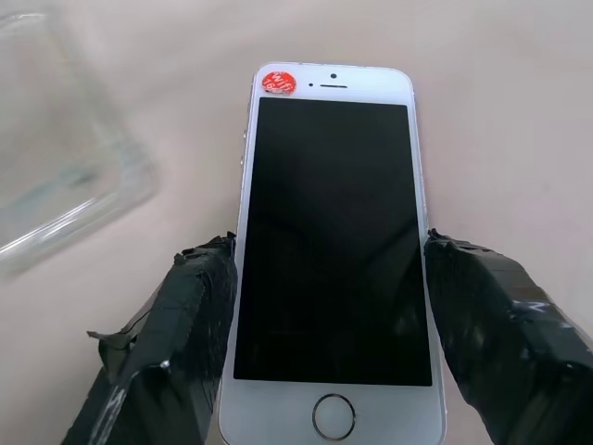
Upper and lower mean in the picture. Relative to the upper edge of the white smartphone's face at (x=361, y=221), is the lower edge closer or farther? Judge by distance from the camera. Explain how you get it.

Normal (right, down, forward): x=-0.01, y=-0.40, z=-0.92
Result: Closer.

